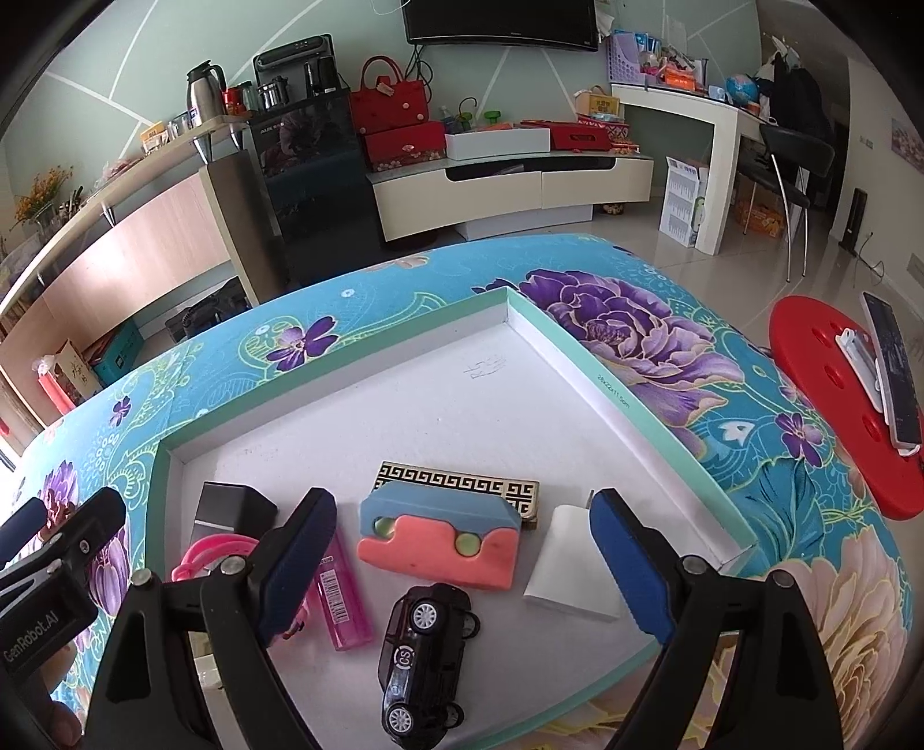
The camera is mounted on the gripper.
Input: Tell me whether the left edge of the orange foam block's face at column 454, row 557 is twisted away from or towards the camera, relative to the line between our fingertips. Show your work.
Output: Normal (right, down, forward): x=-0.20, y=-0.31, z=-0.93
Line between the fingertips: x=1.00, y=0.00, z=0.01
Result: Away from the camera
